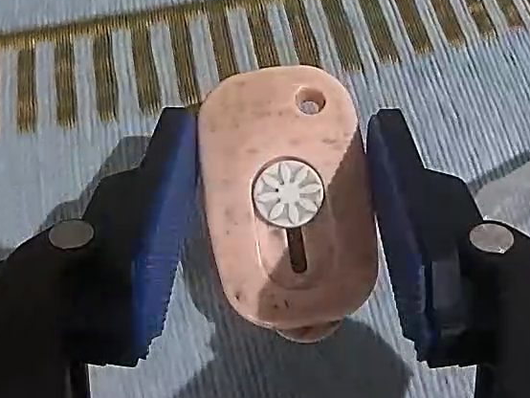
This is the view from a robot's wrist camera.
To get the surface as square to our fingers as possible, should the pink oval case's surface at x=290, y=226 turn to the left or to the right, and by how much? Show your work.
Normal (right, down, forward): x=-0.08, y=0.04, z=-1.00
Fingers: x=0.01, y=-0.61, z=0.80
Result: Turn it to the right by 5°
